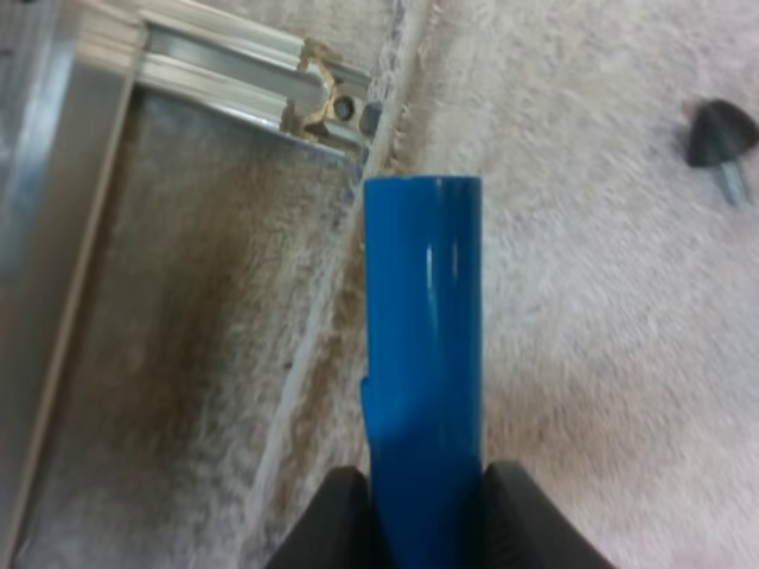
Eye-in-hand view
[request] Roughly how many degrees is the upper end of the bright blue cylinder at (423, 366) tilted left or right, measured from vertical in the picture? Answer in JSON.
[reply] {"direction": "left", "degrees": 2}
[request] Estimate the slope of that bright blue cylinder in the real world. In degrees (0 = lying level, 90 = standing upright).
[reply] 2°
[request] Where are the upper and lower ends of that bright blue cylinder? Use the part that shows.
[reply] (415, 177) and (431, 568)
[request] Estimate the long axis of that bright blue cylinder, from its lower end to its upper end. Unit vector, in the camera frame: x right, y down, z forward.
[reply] x=-0.04, y=-1.00, z=-0.07
